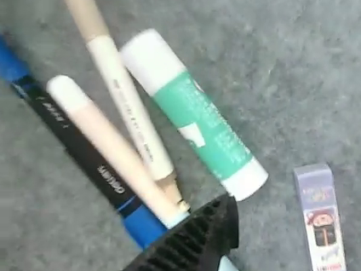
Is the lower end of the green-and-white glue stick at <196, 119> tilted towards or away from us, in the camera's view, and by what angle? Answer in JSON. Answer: {"direction": "towards", "degrees": 2}
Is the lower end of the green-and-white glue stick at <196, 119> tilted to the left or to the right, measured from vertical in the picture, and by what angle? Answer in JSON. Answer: {"direction": "right", "degrees": 38}
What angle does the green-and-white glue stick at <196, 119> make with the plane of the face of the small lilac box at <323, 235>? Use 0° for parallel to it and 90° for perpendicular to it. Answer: 4°
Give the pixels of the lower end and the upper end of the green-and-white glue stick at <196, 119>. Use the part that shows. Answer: <253, 192> and <133, 37>
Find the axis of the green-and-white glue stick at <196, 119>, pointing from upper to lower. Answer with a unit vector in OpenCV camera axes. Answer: [0.61, 0.79, -0.02]
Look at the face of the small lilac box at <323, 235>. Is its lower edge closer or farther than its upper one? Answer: farther
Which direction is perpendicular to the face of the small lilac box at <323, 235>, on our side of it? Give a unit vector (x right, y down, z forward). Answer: [-0.15, 0.17, -0.97]
